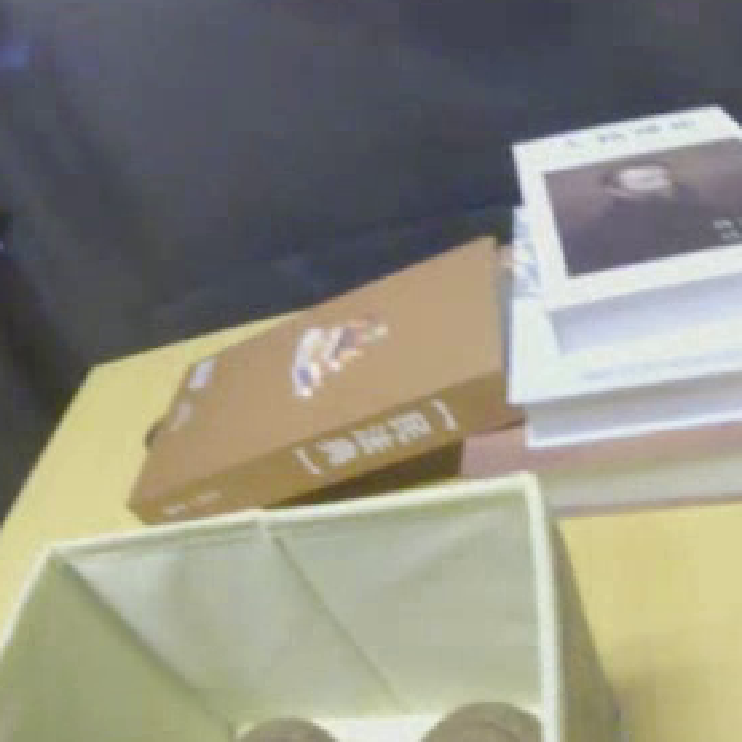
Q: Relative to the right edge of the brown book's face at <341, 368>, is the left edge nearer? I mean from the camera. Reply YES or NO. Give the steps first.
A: Normal (right, down, forward): x=-0.52, y=-0.72, z=-0.46
Result: NO
